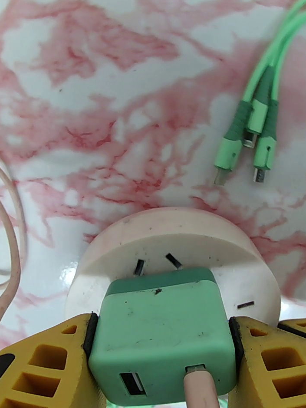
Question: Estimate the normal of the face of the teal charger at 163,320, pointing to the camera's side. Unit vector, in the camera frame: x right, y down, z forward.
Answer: [-0.16, -0.94, -0.29]

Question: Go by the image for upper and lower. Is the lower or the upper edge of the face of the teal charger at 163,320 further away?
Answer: The upper edge

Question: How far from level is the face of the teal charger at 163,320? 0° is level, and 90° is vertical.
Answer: 89°

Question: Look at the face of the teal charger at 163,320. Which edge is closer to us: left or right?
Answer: The right edge

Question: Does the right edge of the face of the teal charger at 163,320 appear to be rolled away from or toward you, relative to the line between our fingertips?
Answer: Toward me

